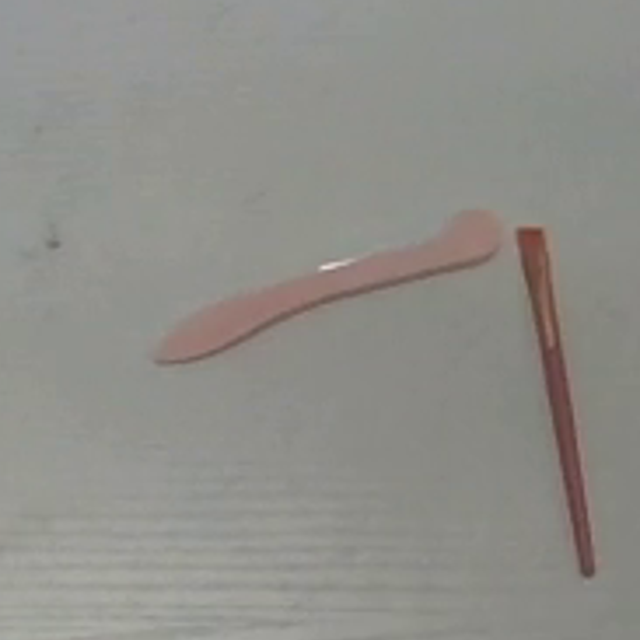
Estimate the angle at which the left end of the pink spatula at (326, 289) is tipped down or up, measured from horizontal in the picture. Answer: down by 18°
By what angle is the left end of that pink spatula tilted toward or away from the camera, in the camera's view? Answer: toward the camera by 7°
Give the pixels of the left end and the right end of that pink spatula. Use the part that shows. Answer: (149, 346) and (506, 233)
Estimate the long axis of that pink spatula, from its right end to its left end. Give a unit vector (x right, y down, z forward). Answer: (-0.95, 0.30, -0.10)
